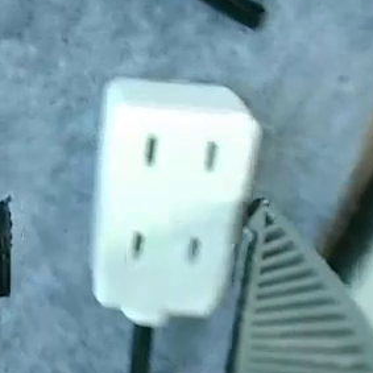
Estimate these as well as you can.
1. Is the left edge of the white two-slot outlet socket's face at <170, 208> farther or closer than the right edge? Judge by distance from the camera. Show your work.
Normal (right, down, forward): [0.16, 0.46, -0.87]
Result: closer
